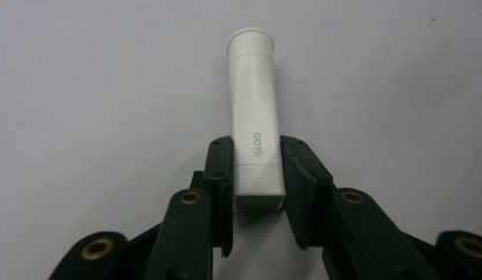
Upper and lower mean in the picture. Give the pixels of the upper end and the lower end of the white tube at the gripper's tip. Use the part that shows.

(249, 28) and (261, 210)

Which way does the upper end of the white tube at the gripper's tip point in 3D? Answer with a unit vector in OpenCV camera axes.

x=-0.03, y=-0.87, z=0.50

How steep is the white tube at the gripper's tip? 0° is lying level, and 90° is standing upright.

3 deg.

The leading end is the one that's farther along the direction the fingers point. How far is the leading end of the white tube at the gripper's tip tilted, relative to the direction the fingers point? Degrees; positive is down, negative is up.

-43

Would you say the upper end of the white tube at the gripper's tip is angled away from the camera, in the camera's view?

Yes.

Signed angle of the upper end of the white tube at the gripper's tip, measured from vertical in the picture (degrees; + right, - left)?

-4

